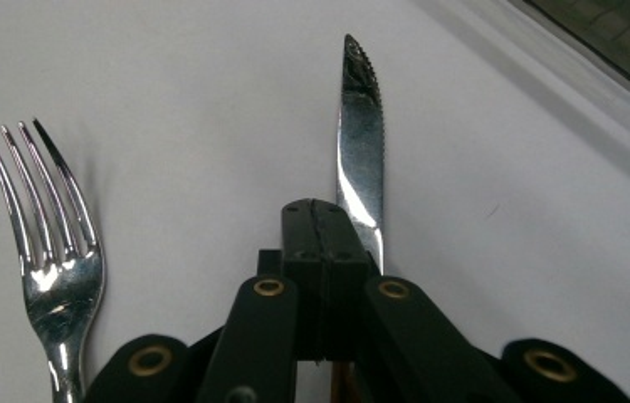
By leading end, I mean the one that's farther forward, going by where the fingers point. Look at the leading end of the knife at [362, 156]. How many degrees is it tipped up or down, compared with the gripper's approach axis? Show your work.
Ends: upper [354, 34]; lower [368, 271]
Axis, lower to upper (right, down, forward): [-0.01, -0.94, 0.35]
Fingers: [-0.11, -0.31, 0.94]
Result: 52 deg up

